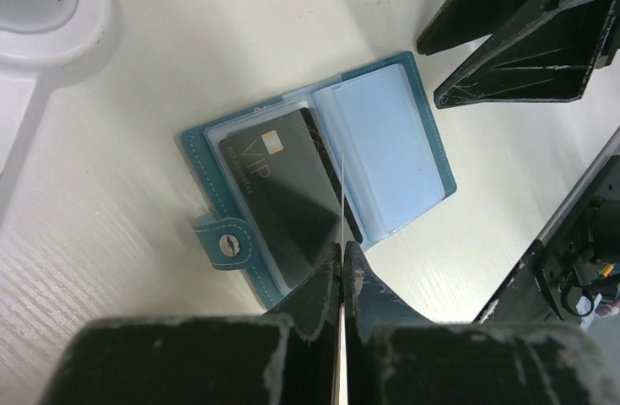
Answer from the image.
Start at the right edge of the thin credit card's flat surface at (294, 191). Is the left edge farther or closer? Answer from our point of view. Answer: closer
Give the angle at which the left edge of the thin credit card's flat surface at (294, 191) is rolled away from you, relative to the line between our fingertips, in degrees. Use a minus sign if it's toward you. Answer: -31
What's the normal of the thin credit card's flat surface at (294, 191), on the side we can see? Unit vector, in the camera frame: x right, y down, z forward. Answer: (0.43, 0.01, -0.90)
